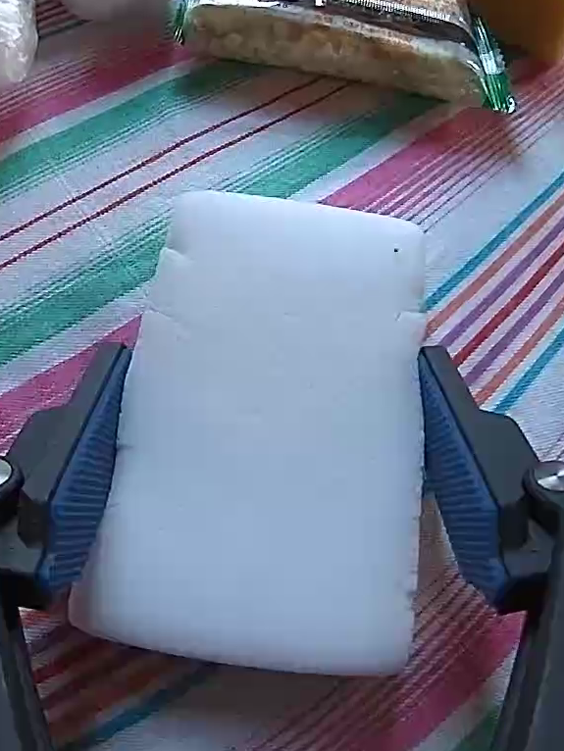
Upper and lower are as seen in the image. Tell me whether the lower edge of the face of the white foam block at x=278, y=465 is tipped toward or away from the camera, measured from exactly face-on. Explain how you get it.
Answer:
Normal (right, down, forward): (0.04, -0.37, -0.93)
Result: toward the camera
